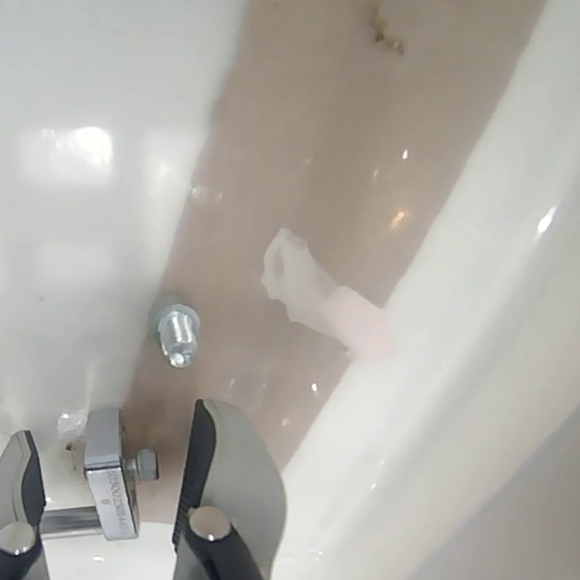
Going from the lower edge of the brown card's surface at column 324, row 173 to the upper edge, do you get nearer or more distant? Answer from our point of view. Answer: nearer
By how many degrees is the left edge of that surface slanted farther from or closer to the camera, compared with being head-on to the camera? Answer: 26° closer
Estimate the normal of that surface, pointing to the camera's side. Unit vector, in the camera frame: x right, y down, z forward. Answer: x=0.38, y=0.39, z=-0.84
